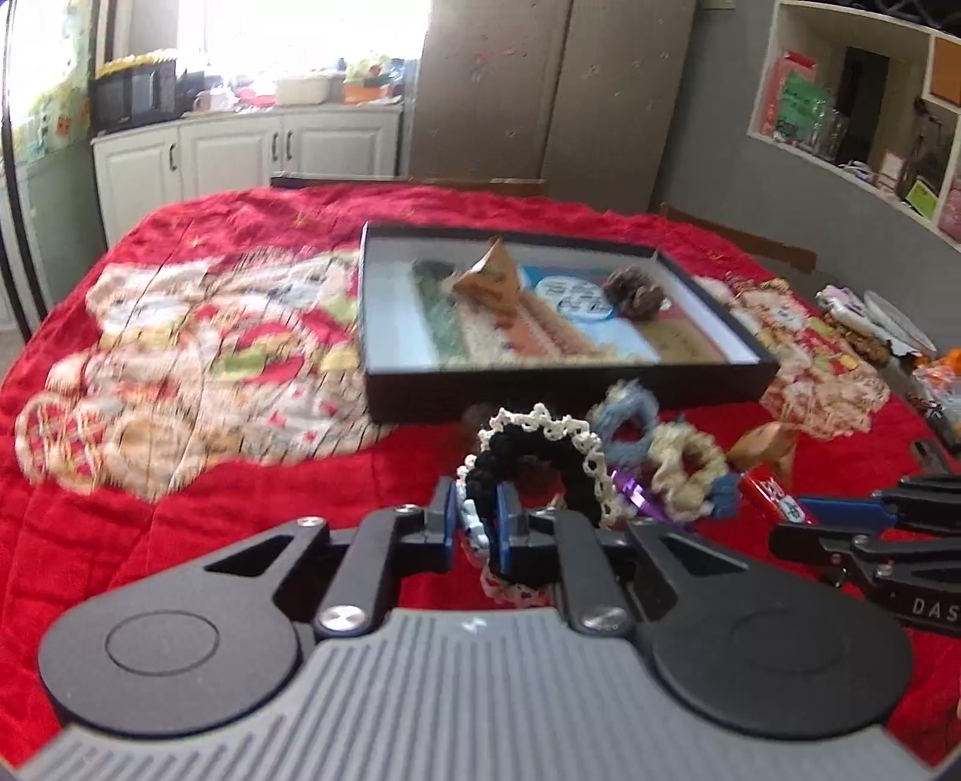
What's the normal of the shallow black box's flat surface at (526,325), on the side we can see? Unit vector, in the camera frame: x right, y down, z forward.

[0.15, -0.72, -0.67]

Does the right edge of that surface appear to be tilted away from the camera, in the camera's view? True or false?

true

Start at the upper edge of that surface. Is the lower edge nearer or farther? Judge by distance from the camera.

nearer

